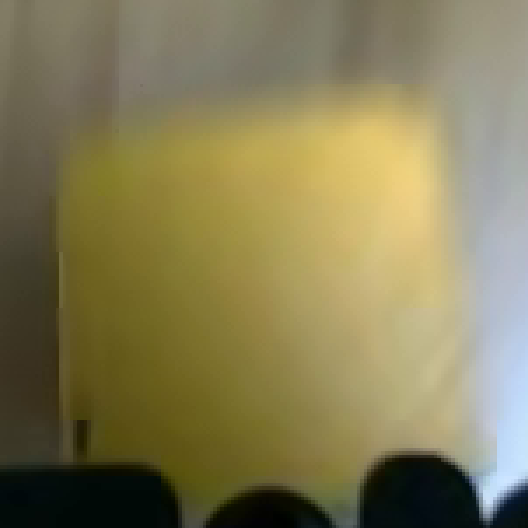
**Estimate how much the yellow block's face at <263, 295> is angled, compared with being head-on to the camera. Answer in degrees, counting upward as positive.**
4

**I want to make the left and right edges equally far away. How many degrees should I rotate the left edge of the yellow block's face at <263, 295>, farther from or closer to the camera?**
Turn it closer to the camera by 1°.

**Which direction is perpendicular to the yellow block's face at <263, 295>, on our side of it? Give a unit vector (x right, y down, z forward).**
x=-0.02, y=-0.09, z=-1.00

